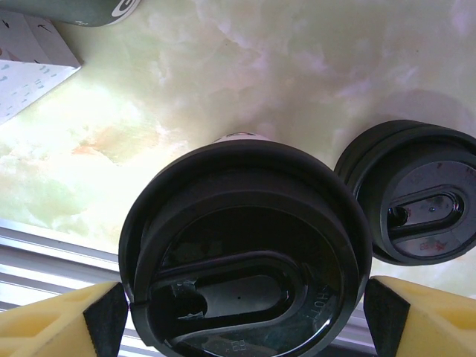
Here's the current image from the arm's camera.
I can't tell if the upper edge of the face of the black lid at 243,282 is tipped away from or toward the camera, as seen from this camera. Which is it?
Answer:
toward
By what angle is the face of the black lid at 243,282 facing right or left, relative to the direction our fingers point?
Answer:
3° right
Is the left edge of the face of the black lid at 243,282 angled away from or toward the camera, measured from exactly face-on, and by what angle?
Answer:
5° toward
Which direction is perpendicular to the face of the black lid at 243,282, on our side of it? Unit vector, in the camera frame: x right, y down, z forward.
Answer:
[0.05, 0.33, -0.94]
